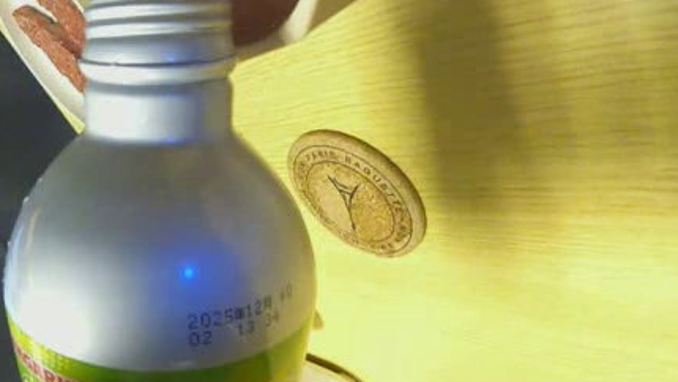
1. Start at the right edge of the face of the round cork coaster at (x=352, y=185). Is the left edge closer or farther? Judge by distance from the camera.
farther
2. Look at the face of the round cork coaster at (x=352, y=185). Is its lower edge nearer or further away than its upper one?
further away
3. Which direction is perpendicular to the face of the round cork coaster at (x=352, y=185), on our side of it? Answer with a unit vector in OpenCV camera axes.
[-0.58, 0.54, -0.62]
